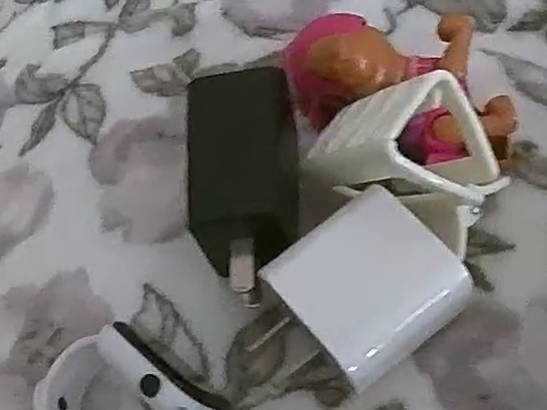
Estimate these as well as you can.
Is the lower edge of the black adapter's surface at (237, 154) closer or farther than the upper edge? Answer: Closer
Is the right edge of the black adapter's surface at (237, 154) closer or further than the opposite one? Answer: Closer
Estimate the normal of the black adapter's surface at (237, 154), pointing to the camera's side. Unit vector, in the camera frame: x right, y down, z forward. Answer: (-0.18, -0.46, -0.87)
